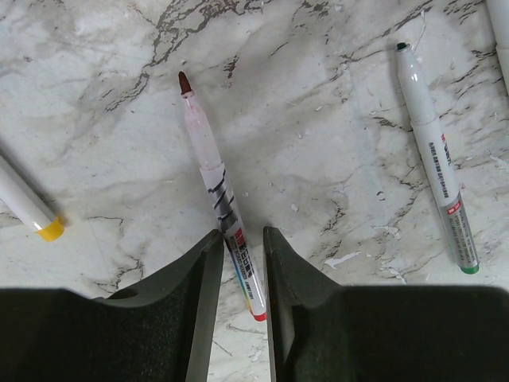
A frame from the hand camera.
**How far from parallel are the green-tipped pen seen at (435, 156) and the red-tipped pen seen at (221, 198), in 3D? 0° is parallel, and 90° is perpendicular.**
18 degrees

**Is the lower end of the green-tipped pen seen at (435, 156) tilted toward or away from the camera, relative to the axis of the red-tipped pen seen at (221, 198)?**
away

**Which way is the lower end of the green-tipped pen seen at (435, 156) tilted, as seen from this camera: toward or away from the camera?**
away

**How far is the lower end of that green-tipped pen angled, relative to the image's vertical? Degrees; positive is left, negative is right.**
-17

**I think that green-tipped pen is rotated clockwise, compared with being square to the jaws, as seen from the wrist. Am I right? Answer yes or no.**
no

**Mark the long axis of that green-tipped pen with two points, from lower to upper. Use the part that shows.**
(472, 273) and (399, 42)

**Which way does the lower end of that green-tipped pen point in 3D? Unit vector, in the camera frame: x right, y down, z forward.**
(0.52, 0.72, 0.46)

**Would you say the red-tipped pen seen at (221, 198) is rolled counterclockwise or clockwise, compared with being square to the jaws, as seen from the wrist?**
counterclockwise

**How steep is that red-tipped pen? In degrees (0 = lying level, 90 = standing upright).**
4 degrees

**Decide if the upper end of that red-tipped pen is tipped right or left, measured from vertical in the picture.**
left

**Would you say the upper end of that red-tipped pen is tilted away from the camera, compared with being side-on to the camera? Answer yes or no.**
no

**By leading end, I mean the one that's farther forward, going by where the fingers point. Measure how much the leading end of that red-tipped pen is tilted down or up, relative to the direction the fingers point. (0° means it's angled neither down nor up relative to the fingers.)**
70 degrees up

